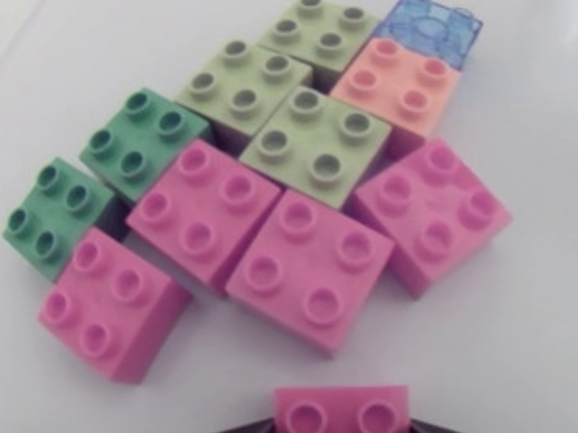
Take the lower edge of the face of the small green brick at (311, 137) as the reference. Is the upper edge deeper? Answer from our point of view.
Yep.
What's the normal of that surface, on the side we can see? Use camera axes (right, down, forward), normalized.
x=-0.08, y=-0.39, z=-0.92
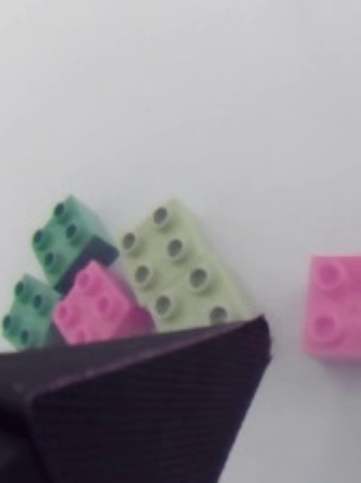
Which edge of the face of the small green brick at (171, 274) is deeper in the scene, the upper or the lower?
Upper.
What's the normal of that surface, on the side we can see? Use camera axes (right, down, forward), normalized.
x=-0.52, y=-0.39, z=-0.76
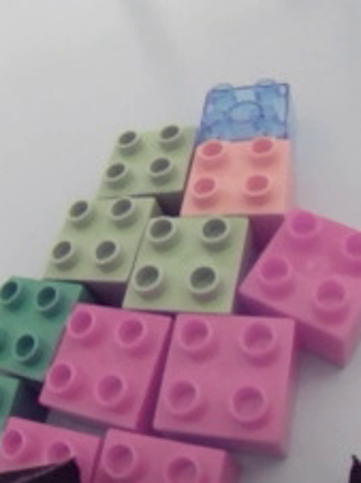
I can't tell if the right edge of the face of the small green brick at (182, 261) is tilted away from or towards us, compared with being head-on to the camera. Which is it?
Towards.
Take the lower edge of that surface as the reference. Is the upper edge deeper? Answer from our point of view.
Yep.
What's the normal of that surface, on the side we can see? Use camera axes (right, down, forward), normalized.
x=-0.29, y=-0.58, z=-0.76
